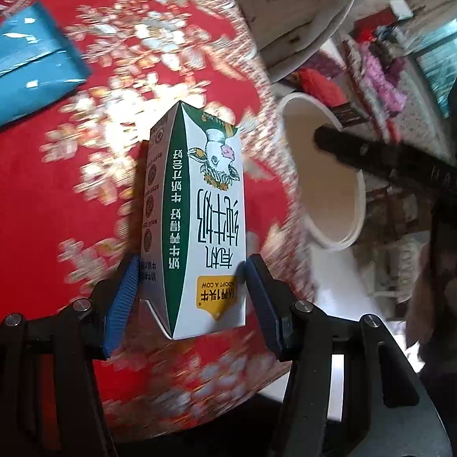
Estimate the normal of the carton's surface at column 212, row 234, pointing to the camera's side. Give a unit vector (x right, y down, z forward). x=0.63, y=-0.10, z=-0.77
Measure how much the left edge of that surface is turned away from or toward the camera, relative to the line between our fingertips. 30° toward
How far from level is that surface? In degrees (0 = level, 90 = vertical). 4°
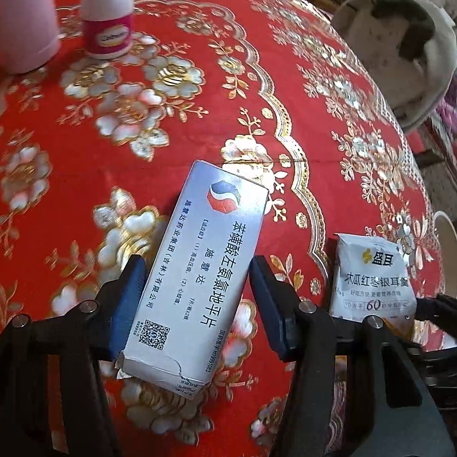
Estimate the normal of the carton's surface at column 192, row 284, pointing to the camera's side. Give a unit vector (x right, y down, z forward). x=0.24, y=-0.34, z=-0.91
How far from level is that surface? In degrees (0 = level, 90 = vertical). 8°
